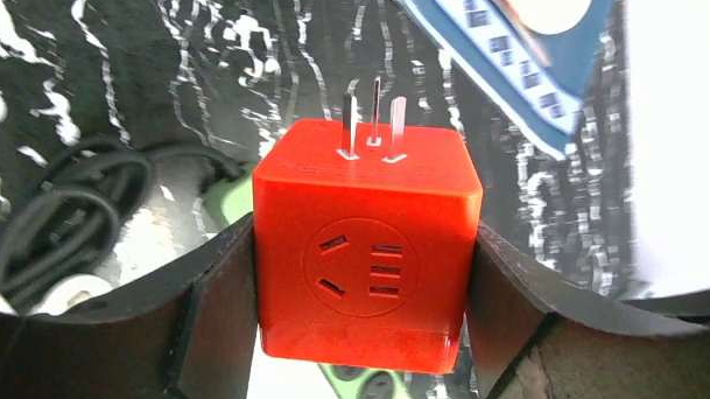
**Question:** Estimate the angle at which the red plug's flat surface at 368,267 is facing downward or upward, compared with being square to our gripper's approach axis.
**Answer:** 27° upward.

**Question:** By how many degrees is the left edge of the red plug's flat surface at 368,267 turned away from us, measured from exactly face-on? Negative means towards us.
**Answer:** 4

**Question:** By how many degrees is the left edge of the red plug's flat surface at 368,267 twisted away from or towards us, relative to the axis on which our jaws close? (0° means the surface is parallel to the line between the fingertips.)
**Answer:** 3° away from us.

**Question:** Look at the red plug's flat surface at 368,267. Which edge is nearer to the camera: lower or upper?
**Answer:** The upper edge.

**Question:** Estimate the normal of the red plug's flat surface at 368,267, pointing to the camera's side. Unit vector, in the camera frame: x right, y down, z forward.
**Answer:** x=-0.09, y=0.45, z=-0.89

